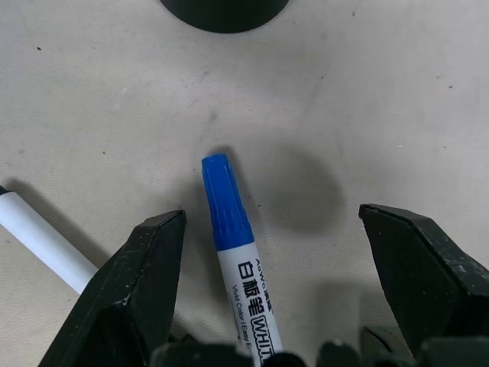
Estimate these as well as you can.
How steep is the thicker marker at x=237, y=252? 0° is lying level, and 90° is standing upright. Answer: 4°.
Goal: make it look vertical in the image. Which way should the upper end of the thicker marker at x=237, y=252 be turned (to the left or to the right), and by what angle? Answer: Turn it to the right by 15°.
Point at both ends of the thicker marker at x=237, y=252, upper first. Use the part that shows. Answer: x=212, y=154 and x=266, y=363
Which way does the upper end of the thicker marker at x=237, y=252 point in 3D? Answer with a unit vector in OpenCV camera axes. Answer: [-0.26, -0.95, 0.15]
